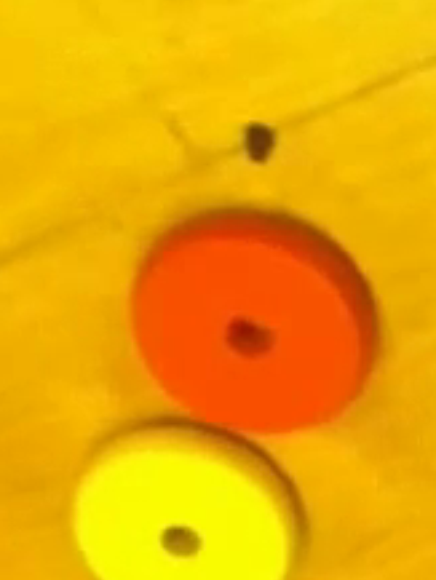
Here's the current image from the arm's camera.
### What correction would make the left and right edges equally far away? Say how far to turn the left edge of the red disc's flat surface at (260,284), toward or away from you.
Turn it toward me by 9°.

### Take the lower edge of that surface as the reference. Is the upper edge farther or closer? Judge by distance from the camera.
Closer.

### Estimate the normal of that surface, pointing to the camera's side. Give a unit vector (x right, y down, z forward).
(-0.16, 0.44, -0.89)

